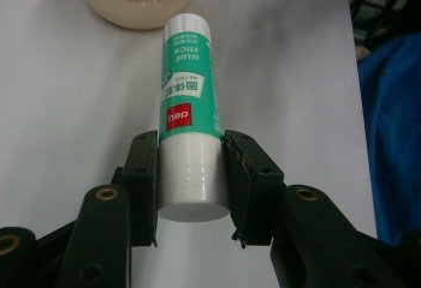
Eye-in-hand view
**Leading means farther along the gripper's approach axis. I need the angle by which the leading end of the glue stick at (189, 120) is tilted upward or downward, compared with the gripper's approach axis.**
46° upward

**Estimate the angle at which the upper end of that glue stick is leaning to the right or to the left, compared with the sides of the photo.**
1° to the left

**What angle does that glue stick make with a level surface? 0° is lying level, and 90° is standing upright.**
2°

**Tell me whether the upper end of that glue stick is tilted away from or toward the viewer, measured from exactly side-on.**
away from the viewer

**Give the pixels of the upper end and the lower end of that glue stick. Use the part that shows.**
(188, 13) and (190, 221)

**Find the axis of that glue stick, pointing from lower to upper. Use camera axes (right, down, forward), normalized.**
[-0.04, -0.89, 0.45]

